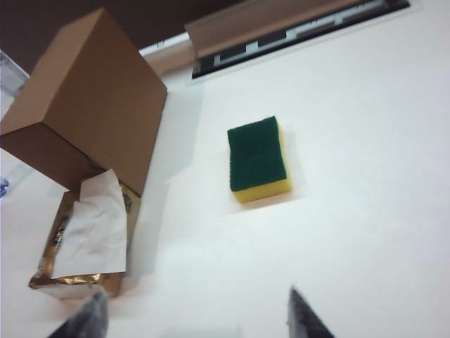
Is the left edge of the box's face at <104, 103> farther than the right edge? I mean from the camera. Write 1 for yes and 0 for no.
0
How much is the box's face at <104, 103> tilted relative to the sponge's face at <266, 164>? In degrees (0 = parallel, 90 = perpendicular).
86°.
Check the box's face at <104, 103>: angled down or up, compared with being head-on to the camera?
Up.
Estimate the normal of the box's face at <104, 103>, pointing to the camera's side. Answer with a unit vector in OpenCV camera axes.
(0.90, -0.20, -0.40)
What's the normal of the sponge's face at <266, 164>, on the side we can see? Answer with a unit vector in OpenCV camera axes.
(-0.37, -0.55, -0.75)
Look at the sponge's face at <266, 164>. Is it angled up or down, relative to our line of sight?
Up.
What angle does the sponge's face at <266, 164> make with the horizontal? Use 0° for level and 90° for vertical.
1°.
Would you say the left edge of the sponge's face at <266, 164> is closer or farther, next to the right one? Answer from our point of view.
Farther.
